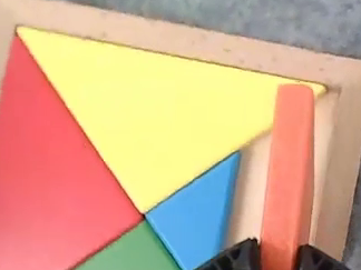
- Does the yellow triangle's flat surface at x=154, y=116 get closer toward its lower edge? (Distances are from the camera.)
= Yep
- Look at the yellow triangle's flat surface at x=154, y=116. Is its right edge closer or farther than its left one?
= Closer
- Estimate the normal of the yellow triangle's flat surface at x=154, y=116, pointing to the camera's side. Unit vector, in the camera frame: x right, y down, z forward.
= [-0.20, -0.14, -0.97]
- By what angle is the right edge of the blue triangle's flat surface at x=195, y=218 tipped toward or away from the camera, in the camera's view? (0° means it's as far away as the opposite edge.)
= Toward the camera by 9 degrees
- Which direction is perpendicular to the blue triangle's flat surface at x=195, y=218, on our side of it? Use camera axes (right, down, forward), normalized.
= [-0.19, -0.14, -0.97]
